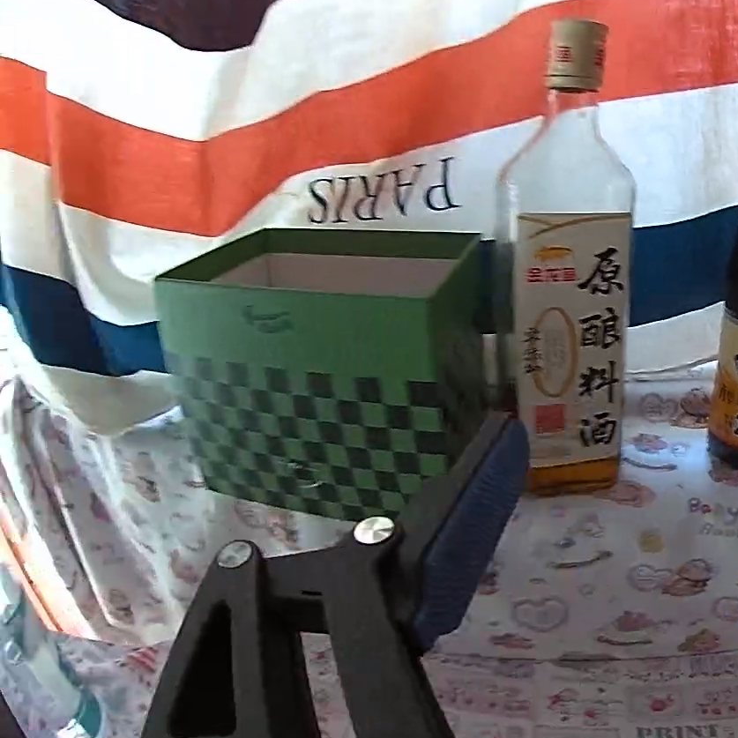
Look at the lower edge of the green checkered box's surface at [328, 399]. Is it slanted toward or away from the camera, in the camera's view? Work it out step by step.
Normal (right, down, forward): (-0.35, 0.44, -0.83)
Result: away from the camera
